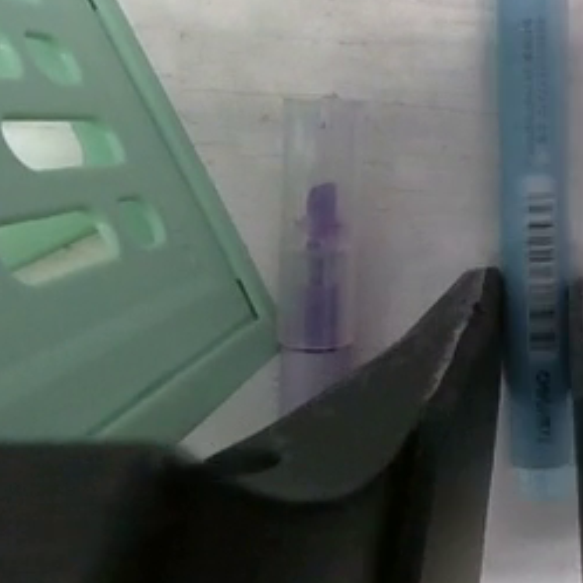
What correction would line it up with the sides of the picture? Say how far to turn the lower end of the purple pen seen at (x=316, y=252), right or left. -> turn it right by 1°
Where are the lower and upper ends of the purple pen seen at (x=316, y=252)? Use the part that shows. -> (x=314, y=410) and (x=319, y=98)
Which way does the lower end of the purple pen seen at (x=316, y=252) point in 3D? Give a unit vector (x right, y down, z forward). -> (0.00, 1.00, 0.01)
